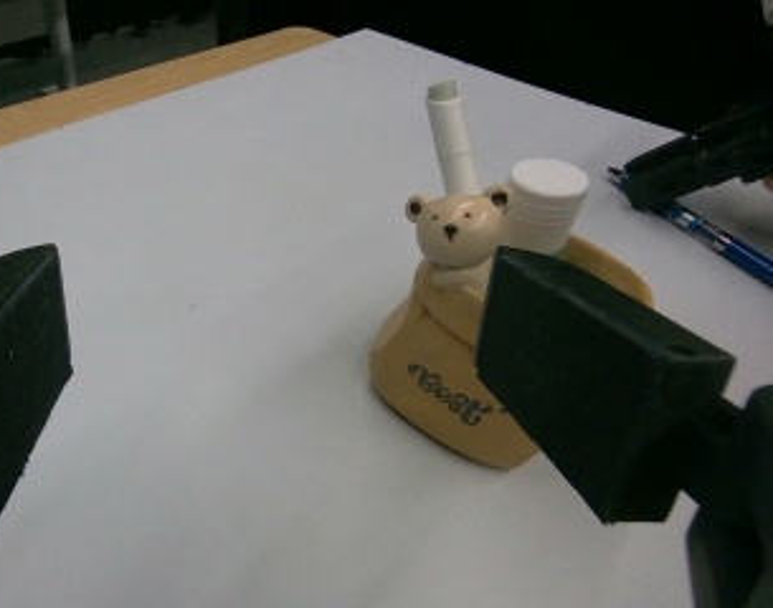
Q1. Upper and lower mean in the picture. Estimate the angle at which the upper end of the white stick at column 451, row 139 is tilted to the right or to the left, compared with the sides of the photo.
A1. left by 12 deg

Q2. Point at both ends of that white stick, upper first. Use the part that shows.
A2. column 438, row 82 and column 463, row 194

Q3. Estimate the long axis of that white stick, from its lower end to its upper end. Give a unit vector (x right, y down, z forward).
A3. [-0.22, -0.97, -0.14]

